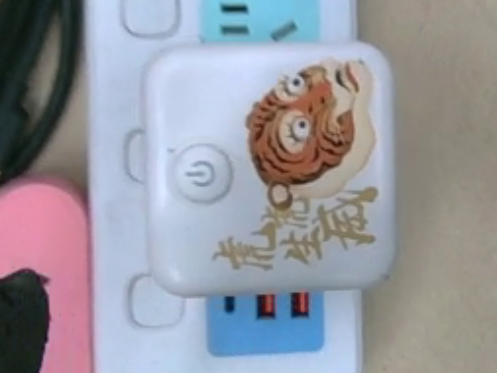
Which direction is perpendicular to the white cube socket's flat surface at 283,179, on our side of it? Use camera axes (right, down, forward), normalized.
x=0.02, y=0.10, z=-0.99
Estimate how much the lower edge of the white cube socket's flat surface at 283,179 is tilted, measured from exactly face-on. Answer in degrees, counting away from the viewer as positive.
5
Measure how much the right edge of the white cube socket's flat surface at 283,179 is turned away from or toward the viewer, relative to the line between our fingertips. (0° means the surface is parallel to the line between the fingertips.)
Away by 7 degrees.
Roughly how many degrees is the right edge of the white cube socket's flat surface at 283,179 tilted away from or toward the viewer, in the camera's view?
Away by 3 degrees.
